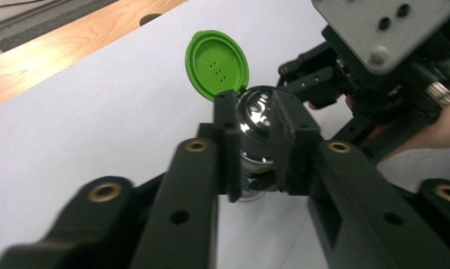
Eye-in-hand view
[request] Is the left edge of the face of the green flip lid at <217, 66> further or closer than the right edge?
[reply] closer
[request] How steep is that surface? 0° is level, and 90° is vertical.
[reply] 40 degrees
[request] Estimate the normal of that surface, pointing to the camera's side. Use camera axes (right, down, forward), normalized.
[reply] [0.23, 0.11, -0.97]
